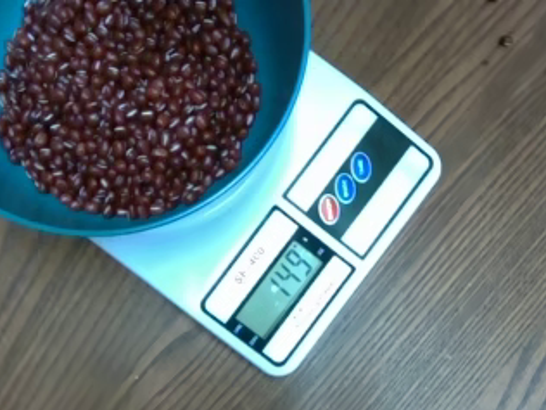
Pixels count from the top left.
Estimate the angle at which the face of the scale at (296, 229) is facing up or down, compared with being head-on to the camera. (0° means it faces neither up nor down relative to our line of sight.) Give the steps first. Normal (right, down, forward): (0.10, -0.15, -0.98)
Result: Up by 7°.
